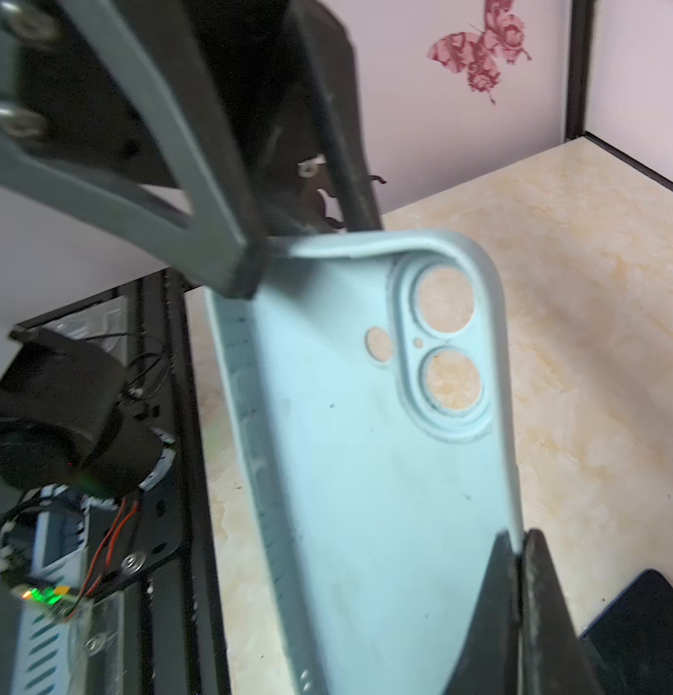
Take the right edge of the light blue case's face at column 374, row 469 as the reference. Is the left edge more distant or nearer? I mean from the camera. More distant.
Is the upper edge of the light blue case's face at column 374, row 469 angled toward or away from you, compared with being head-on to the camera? Toward me.
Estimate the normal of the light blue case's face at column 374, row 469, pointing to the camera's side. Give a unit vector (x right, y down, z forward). [-0.63, 0.27, -0.73]
